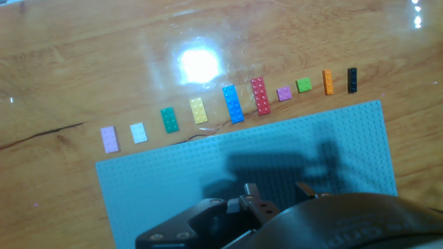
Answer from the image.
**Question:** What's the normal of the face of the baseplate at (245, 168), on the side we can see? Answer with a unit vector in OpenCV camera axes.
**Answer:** [0.02, 0.05, -1.00]

